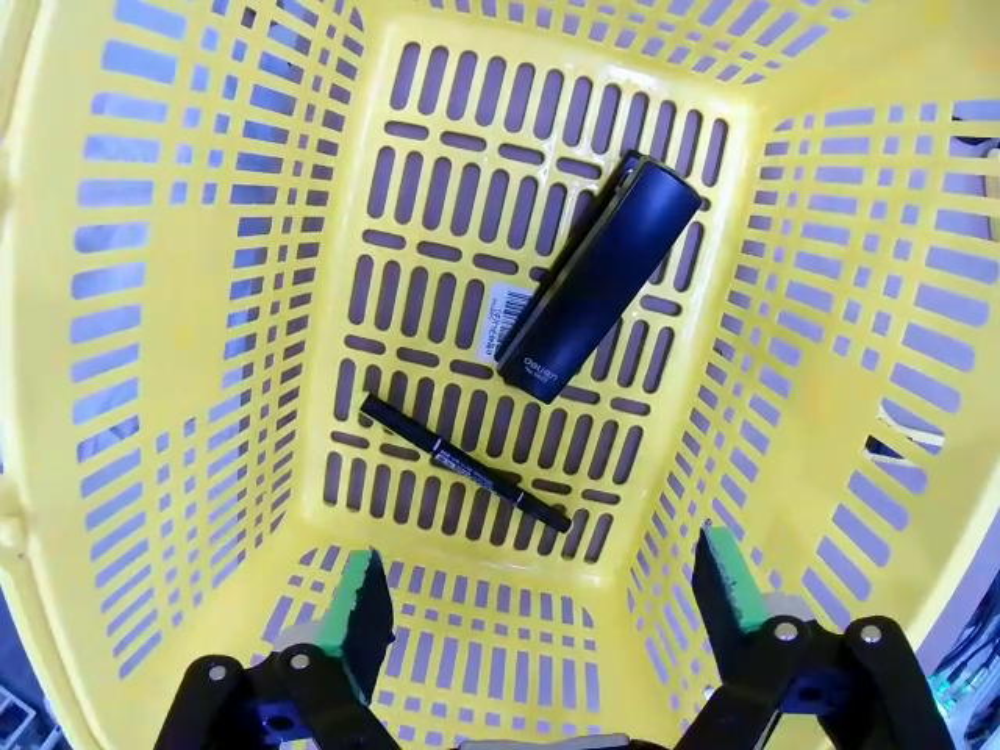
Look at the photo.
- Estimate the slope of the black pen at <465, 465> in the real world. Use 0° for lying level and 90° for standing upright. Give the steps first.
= Ends: left <364, 400>; right <569, 527>
Axis, right to left (right, down, forward): [-0.83, -0.55, -0.15]
Up: [-0.01, 0.28, -0.96]
Result: 0°
